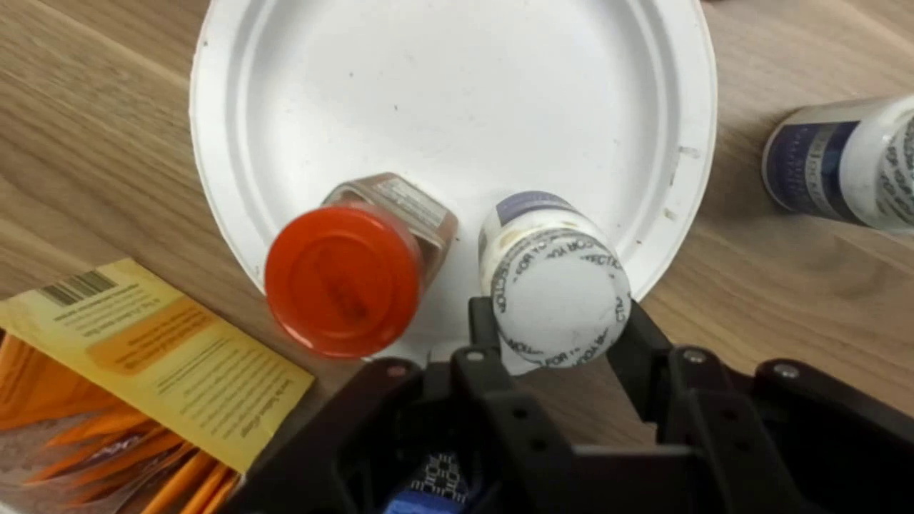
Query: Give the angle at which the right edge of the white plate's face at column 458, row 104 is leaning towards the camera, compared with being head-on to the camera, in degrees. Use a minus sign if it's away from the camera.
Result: 4
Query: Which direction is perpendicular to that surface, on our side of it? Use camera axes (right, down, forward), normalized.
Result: [-0.07, 0.19, -0.98]
